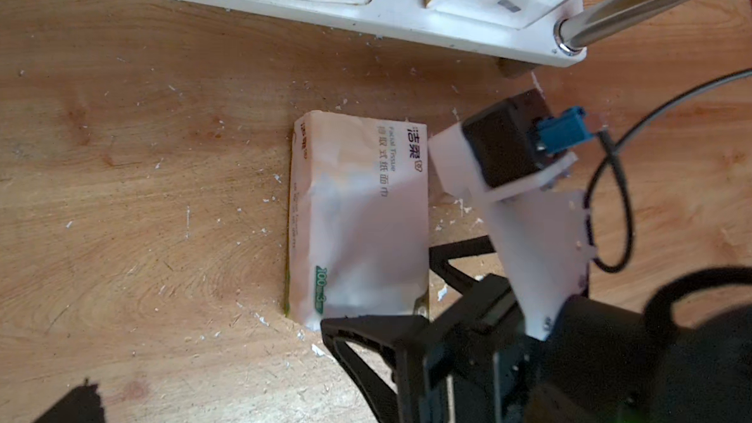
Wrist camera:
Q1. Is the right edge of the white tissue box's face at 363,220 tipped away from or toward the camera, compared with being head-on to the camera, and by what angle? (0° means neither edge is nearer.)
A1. 27° away.

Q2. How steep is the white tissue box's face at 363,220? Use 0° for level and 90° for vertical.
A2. 3°.

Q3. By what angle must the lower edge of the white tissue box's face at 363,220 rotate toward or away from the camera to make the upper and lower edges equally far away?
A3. Turn it 1° away from the camera.

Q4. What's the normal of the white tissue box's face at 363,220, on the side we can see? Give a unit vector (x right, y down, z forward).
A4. (0.48, -0.04, -0.88)

